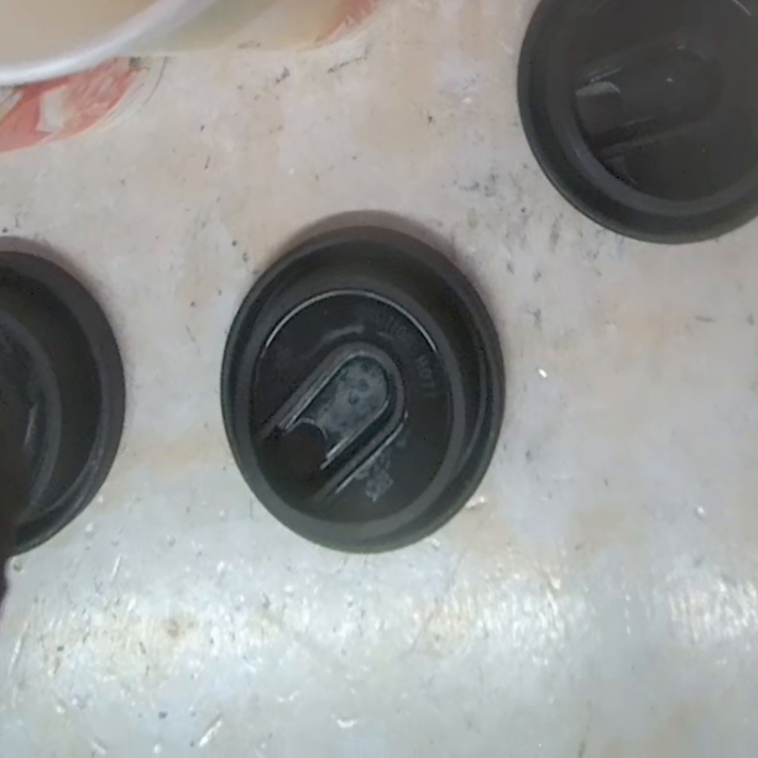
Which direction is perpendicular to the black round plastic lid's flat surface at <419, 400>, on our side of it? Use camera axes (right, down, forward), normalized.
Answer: [-0.16, 0.27, -0.95]
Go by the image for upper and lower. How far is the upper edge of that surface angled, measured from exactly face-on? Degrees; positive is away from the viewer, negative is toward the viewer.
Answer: -17
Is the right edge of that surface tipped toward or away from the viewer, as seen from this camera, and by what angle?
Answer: 7 degrees toward
